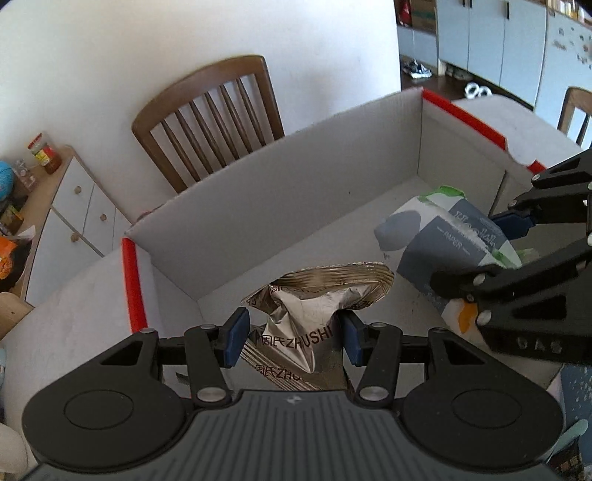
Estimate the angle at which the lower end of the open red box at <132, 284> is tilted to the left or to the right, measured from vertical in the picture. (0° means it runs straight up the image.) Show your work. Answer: Ends: lower <140, 332>; upper <127, 237>
Result: Right by 7 deg
